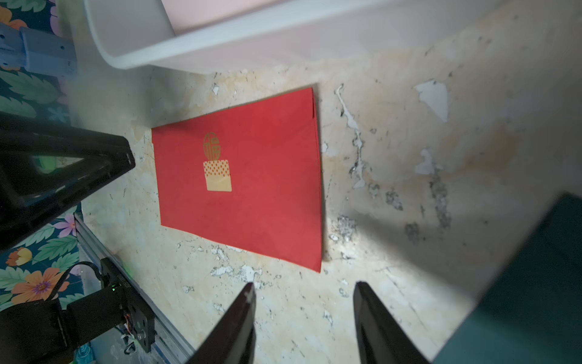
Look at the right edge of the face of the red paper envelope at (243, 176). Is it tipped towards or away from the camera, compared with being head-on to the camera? Towards
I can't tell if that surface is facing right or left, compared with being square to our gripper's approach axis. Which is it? Left
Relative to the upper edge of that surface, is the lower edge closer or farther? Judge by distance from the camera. Farther
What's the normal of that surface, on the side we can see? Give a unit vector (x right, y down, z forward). [-0.56, 0.15, -0.81]
